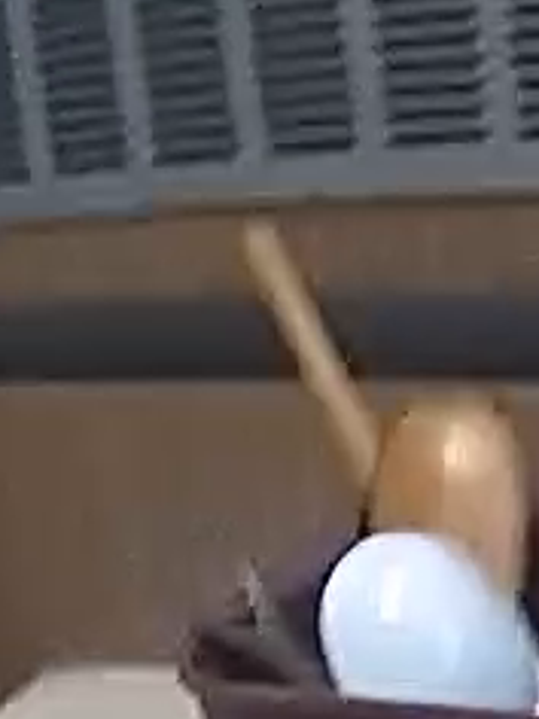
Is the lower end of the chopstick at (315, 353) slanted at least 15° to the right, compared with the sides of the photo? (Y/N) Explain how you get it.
Ends: lower (381, 488); upper (249, 220)
Result: Y
